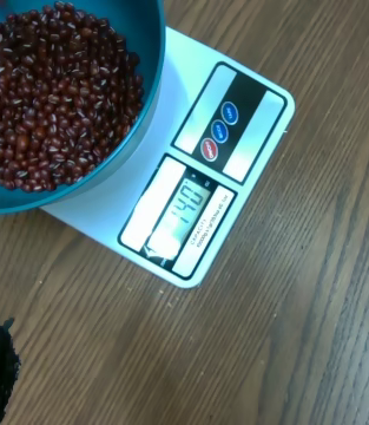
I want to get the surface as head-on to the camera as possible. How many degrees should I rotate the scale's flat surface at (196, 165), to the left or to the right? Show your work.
Normal (right, down, forward): (-0.05, -0.07, -1.00)
Result: turn it 1° right
